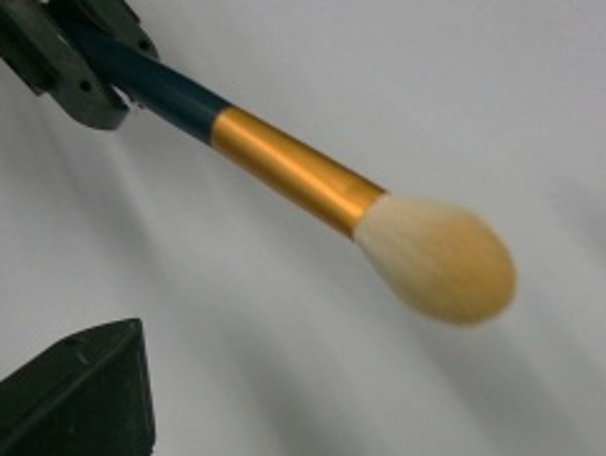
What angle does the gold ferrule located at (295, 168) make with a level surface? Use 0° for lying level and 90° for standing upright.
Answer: 0°
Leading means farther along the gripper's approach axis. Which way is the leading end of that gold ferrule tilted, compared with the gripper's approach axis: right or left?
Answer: left
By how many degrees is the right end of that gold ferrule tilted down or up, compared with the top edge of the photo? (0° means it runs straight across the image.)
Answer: down by 32°
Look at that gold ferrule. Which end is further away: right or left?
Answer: the left end
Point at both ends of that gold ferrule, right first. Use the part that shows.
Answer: (369, 214) and (216, 119)
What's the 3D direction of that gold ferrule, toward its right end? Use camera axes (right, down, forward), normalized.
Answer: x=0.78, y=0.50, z=-0.38
